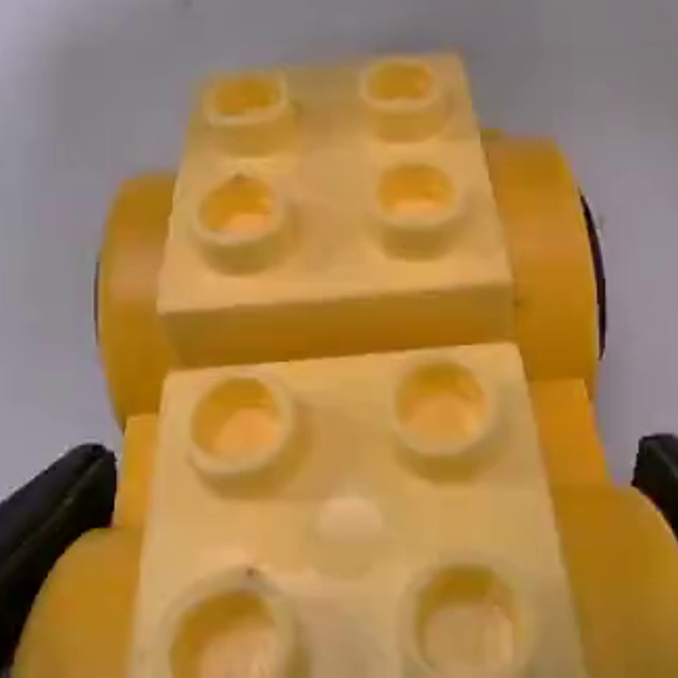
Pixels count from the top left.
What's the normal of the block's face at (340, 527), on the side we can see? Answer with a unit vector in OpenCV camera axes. (-0.07, -0.53, -0.84)
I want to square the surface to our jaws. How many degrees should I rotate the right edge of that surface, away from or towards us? Turn it away from us by 1°.
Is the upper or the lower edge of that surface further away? The upper edge.
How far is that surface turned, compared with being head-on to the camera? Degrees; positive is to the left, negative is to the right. 5
